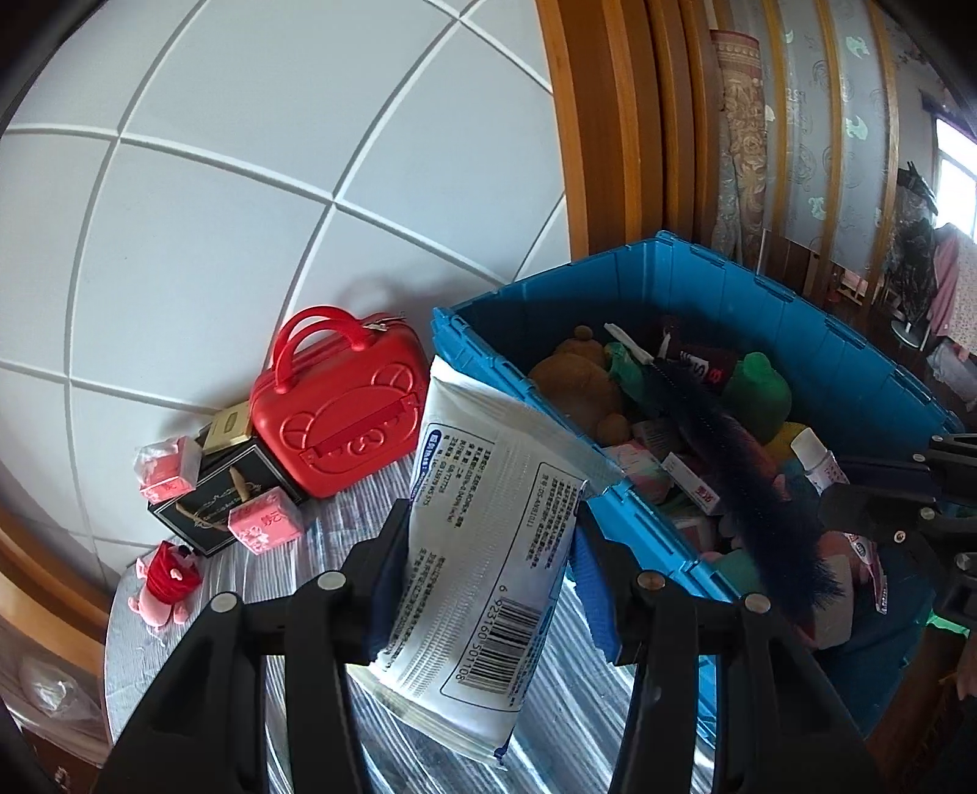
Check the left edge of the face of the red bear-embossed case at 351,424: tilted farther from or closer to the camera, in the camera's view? Closer to the camera.
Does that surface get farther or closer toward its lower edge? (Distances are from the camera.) Farther.
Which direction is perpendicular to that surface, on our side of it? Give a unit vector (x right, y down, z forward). x=0.50, y=0.49, z=-0.71
